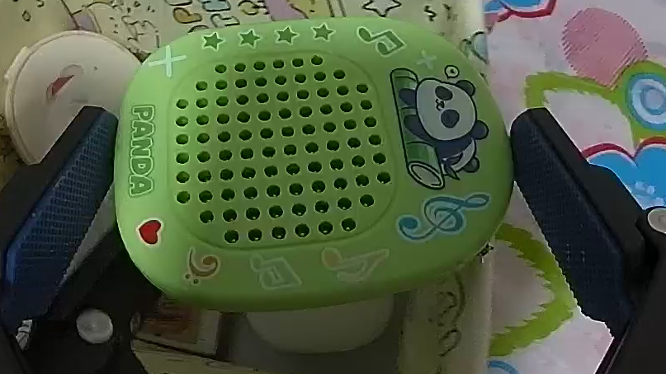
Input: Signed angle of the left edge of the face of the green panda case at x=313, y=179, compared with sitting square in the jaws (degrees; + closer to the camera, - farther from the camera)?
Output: 2
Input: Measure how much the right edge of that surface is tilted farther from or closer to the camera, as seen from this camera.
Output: Farther by 2°
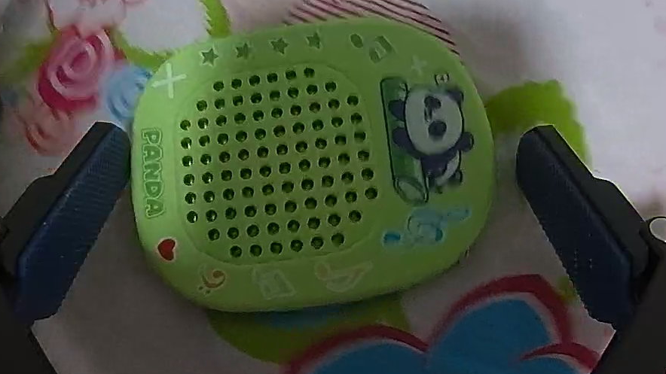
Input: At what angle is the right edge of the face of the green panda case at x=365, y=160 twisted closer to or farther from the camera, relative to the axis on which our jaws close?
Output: 0°
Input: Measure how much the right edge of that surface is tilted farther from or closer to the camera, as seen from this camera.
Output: Farther by 5°
